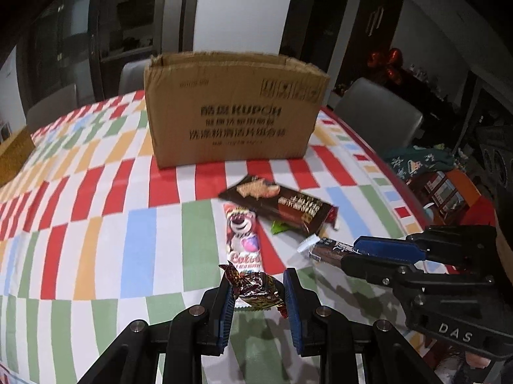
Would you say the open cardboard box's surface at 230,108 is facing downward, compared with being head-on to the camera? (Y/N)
Y
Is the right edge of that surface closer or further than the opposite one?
Further.
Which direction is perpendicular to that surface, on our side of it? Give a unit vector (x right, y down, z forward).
x=0.24, y=0.73, z=-0.63
